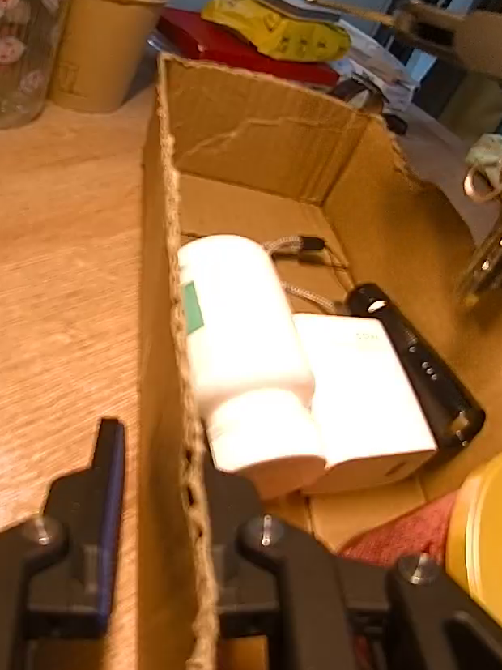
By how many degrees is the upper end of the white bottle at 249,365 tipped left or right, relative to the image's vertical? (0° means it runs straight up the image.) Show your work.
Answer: Ends: upper 219,233; lower 274,497
Result: 12 degrees left
